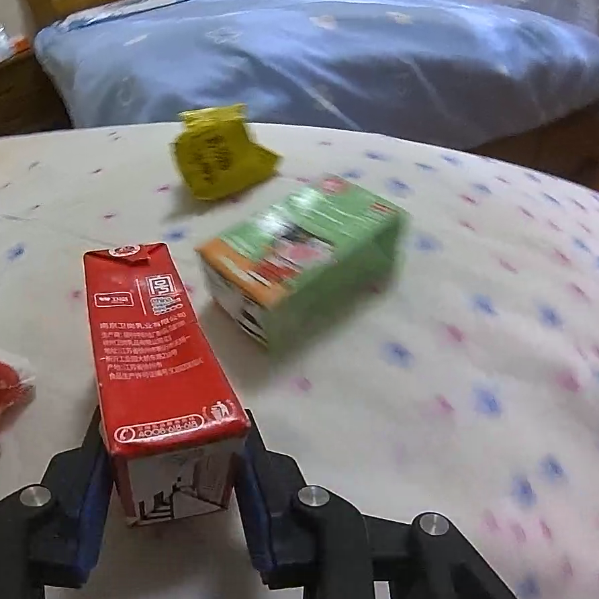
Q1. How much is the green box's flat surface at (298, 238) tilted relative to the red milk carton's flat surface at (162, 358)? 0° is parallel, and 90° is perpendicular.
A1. 17°

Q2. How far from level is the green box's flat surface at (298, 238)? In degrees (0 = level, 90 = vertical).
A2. 3°

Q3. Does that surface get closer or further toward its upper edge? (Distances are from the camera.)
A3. further

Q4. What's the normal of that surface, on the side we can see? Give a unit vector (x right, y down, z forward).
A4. (-0.05, -0.65, -0.76)

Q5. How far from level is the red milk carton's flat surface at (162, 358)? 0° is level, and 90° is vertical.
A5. 15°

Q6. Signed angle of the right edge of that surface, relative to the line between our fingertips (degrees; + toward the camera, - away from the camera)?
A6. 3

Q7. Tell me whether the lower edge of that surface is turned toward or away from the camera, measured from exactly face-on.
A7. toward

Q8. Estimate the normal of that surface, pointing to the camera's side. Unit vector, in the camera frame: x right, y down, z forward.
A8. (0.15, -0.80, -0.58)

